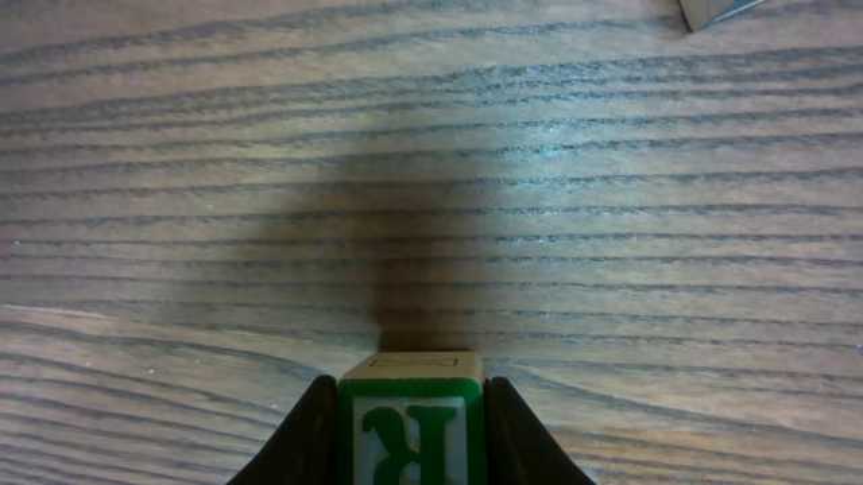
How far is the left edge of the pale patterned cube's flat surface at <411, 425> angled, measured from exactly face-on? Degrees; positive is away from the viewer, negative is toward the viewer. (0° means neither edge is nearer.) 7
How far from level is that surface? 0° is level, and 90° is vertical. 7 degrees
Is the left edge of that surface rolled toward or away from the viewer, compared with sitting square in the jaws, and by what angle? away from the viewer by 4 degrees
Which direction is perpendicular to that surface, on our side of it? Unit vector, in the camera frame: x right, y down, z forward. x=-0.07, y=-0.04, z=-1.00
